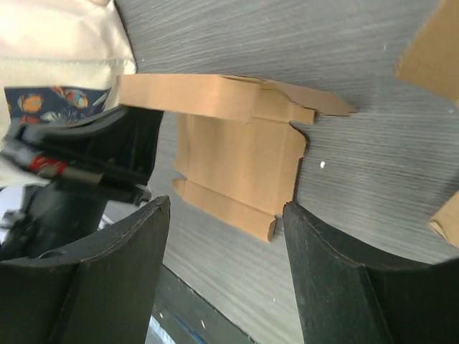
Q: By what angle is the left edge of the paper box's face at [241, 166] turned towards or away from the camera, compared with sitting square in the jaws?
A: Away by 48 deg
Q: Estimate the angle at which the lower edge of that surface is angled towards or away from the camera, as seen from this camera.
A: Away by 5 deg
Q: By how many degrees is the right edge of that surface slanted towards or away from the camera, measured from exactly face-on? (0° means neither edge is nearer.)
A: Towards by 46 deg
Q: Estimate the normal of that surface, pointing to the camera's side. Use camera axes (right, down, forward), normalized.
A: (-0.74, 0.07, -0.66)
